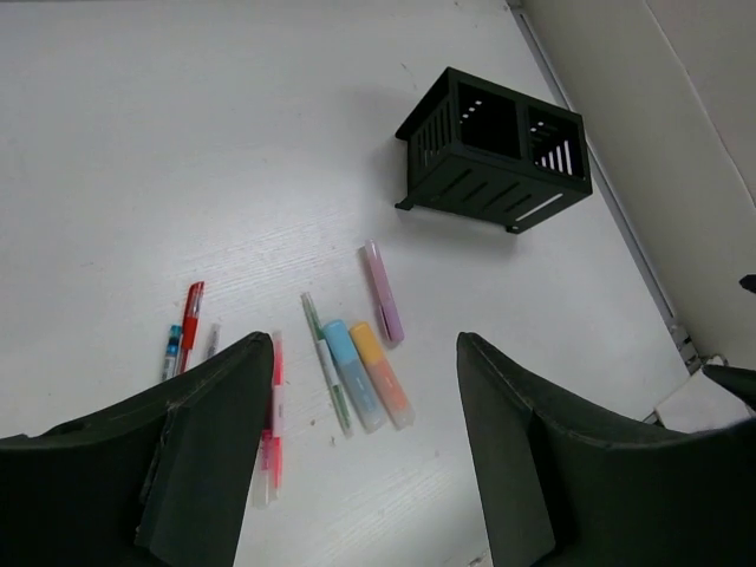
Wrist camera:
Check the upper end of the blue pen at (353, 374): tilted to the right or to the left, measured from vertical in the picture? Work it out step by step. Ends: upper (329, 322); lower (378, 428)
Result: to the left
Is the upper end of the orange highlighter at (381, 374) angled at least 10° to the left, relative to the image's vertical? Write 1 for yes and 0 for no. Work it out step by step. Ends: upper (356, 323); lower (407, 426)
Result: 1
